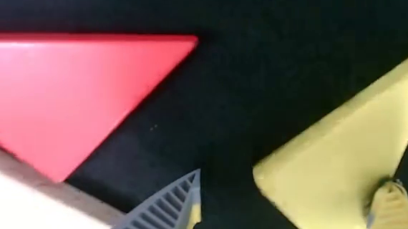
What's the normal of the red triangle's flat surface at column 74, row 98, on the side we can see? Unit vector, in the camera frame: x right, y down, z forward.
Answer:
(-0.01, 0.49, -0.87)
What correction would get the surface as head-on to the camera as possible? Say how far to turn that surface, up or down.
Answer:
Turn it 28° up.
